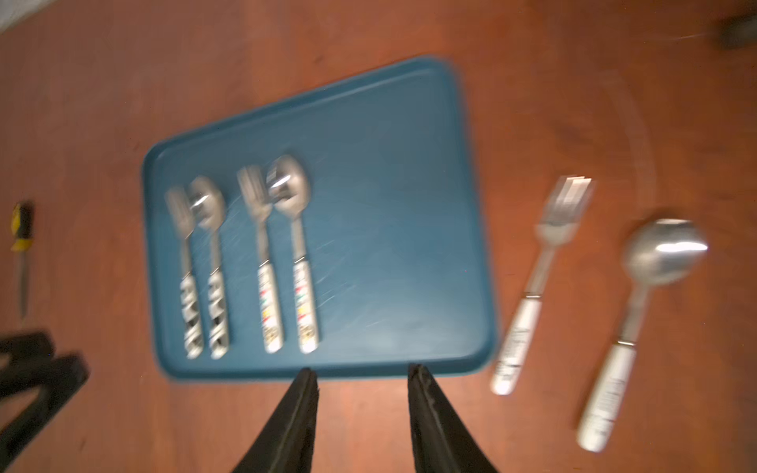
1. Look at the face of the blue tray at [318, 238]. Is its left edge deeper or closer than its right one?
deeper
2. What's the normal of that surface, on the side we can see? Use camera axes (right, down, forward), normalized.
(-0.19, -0.05, -0.98)
